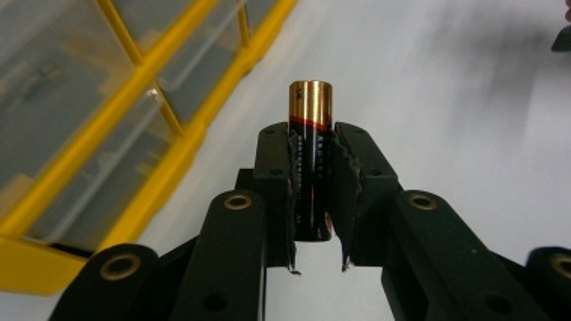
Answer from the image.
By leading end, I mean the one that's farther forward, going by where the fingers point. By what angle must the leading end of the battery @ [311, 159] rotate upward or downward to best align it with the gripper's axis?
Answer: Turn it down by 64 degrees
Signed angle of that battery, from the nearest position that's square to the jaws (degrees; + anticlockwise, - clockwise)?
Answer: -1
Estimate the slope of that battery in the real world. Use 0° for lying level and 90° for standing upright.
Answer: 20 degrees
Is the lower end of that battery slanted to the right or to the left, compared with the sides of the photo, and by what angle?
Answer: 0 degrees
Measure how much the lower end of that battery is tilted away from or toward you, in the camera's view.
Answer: Toward by 6 degrees
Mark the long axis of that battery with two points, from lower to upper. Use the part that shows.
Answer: [311, 240] and [311, 80]
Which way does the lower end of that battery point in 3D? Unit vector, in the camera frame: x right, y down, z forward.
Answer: [-0.01, 1.00, -0.10]
